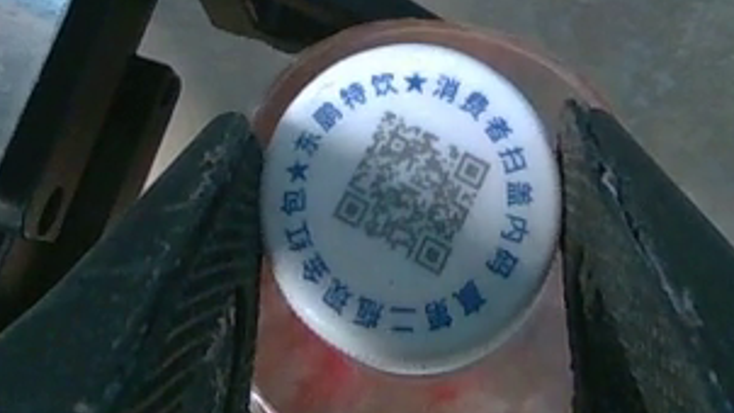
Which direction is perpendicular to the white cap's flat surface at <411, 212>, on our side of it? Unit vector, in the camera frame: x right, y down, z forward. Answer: (-0.10, -0.03, -0.99)
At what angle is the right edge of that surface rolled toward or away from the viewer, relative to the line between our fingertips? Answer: 2 deg toward
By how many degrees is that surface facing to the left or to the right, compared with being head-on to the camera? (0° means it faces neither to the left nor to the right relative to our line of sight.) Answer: 3 deg left
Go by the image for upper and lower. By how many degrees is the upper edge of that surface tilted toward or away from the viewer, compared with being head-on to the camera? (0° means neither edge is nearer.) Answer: 2 deg away
